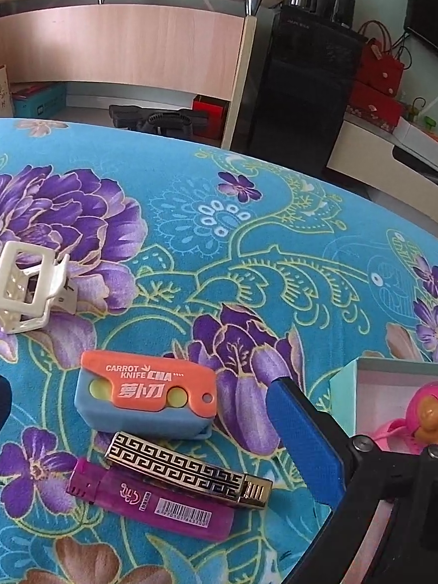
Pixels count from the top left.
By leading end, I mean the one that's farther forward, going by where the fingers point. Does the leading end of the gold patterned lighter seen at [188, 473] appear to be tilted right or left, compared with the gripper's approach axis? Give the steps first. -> Ends: left [111, 441]; right [268, 497]
Axis, right to left (right, down, forward): (-0.94, -0.35, -0.03)
Fingers: (-0.27, -0.28, 0.92)
Result: Left.
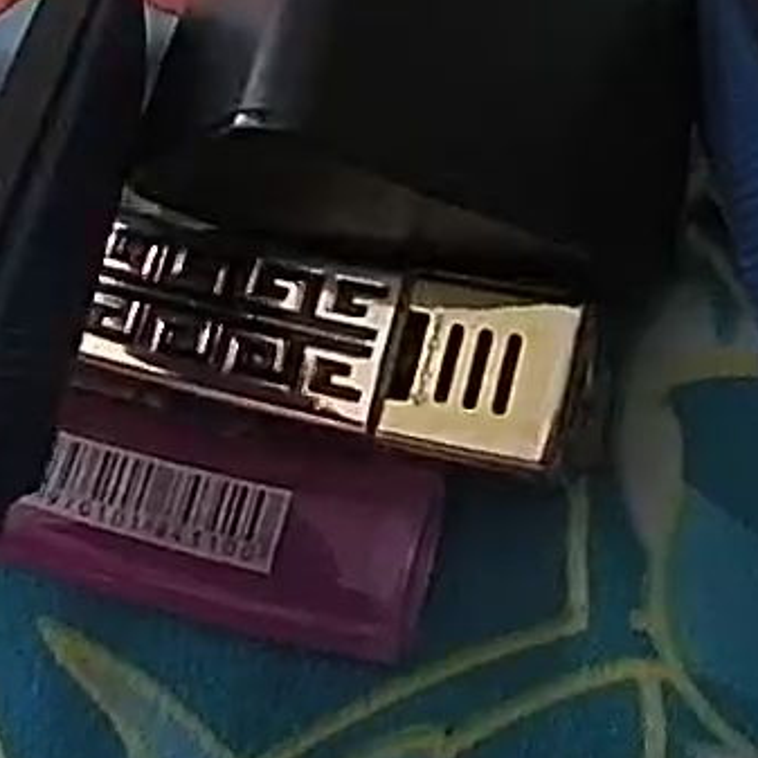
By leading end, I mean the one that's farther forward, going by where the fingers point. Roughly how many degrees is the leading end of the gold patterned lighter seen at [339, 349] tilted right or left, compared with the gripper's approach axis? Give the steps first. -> Ends: left [95, 279]; right [585, 403]
Axis, right to left (right, down, forward): (-0.94, -0.24, 0.22)
Fingers: (0.01, -0.72, 0.70)
Result: Left by 72°.
